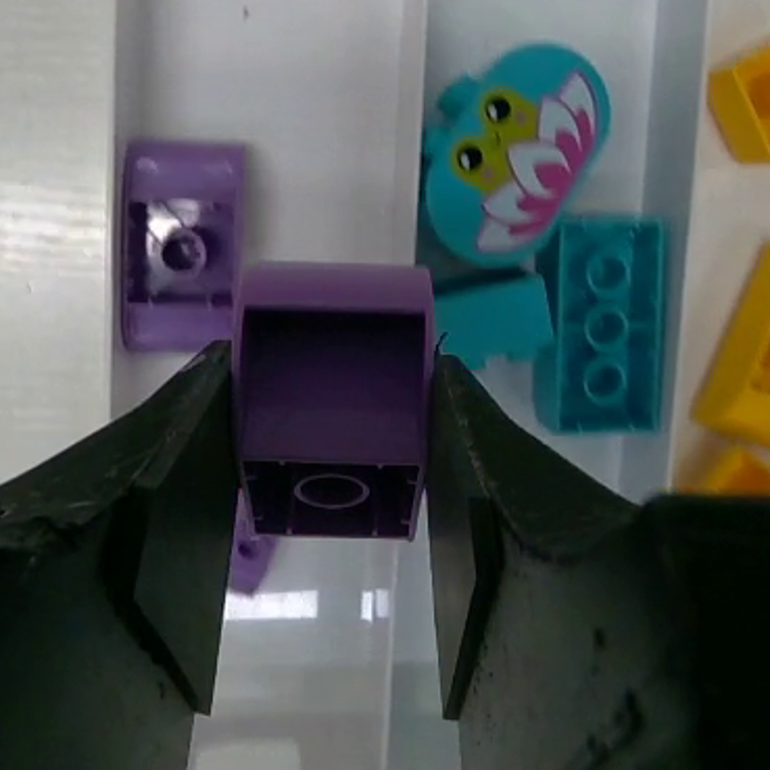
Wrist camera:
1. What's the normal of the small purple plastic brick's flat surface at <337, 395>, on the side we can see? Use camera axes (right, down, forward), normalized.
[0.03, -0.24, -0.97]
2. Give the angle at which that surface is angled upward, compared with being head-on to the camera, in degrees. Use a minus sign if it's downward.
13
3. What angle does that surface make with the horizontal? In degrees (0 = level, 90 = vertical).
28°
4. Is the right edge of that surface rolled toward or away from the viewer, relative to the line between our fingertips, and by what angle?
1° away from the viewer
